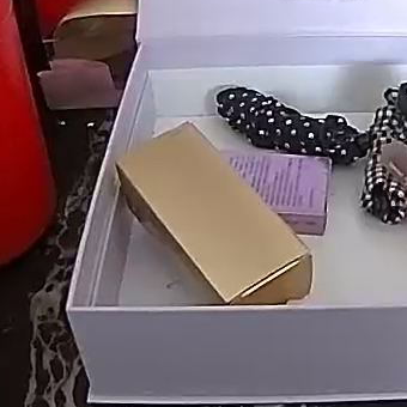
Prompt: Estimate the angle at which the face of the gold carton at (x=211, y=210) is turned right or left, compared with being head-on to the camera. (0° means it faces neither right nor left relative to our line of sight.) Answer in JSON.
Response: {"direction": "left", "degrees": 8}

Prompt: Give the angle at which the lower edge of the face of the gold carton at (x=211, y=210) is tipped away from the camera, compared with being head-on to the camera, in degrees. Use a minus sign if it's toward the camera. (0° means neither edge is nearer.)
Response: -37

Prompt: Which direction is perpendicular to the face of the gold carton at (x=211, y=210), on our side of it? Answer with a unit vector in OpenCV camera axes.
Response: (-0.11, -0.61, -0.78)

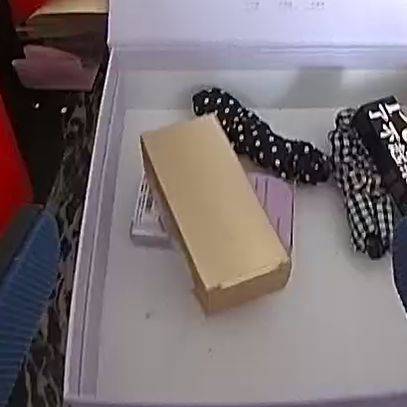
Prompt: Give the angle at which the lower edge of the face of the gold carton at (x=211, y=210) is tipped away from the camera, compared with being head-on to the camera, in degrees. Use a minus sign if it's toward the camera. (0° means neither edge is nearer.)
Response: -31

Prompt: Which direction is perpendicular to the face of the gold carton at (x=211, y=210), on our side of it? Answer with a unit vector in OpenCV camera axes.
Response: (0.00, -0.53, -0.85)

